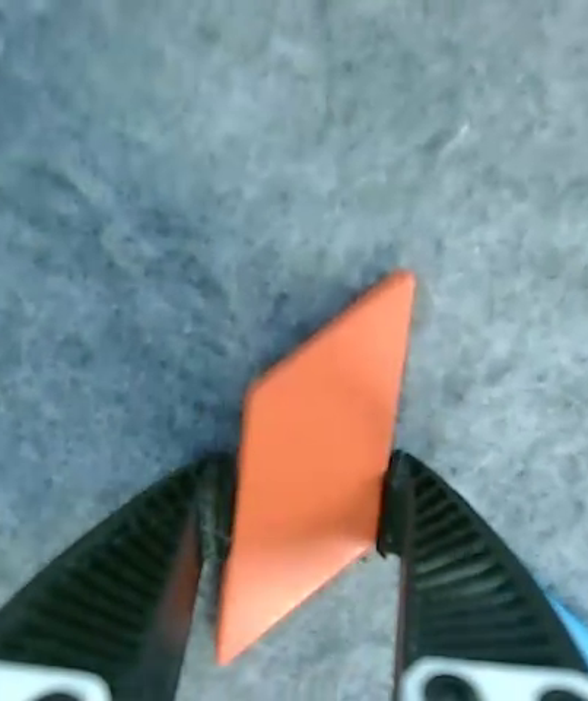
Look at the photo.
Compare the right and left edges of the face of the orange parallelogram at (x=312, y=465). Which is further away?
Right
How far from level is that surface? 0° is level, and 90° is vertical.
5°
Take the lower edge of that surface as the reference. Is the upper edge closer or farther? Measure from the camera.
Closer
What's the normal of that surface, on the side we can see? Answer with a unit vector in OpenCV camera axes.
[0.17, 0.15, -0.97]
